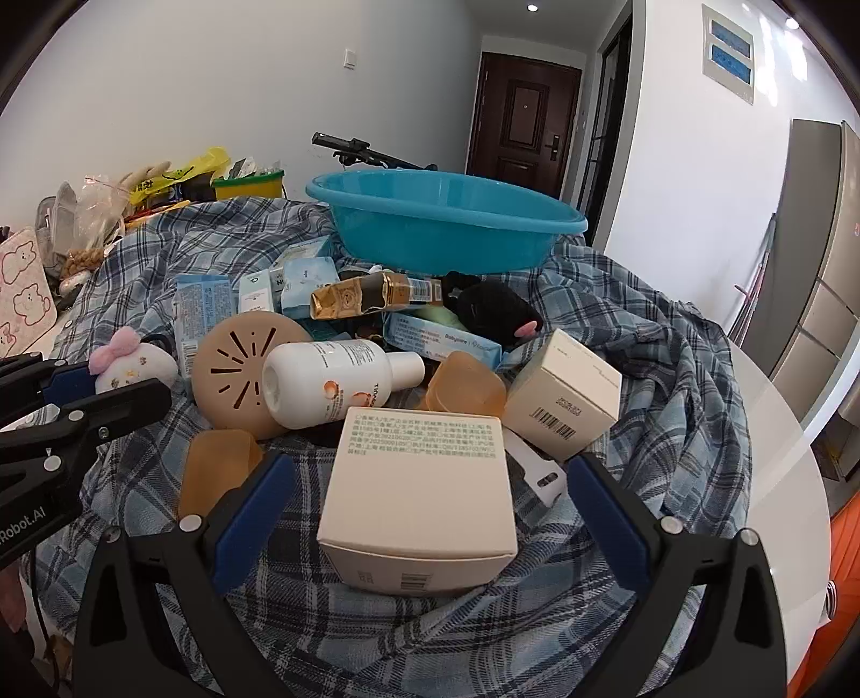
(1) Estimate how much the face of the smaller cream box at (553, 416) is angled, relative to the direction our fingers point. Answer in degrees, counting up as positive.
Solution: -21
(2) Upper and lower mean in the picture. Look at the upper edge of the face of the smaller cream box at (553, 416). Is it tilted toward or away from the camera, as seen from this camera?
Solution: toward the camera
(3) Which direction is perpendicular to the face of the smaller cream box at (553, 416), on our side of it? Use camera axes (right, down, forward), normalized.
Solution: x=-0.46, y=0.49, z=-0.74
